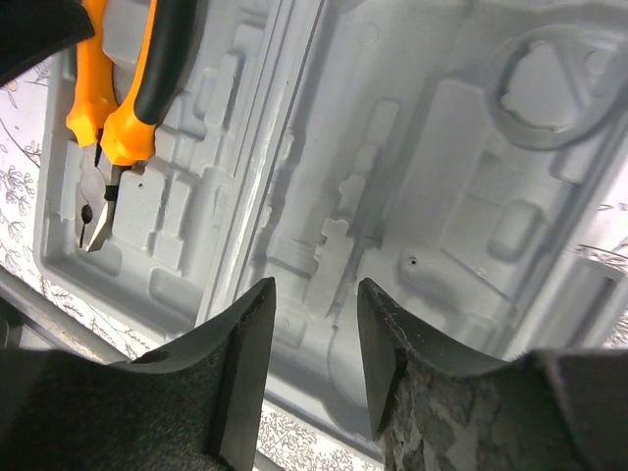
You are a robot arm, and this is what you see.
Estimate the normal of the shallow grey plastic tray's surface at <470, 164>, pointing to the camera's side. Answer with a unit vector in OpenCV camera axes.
x=-0.27, y=0.16, z=-0.95
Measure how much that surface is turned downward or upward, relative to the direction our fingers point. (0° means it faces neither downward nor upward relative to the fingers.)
40 degrees up
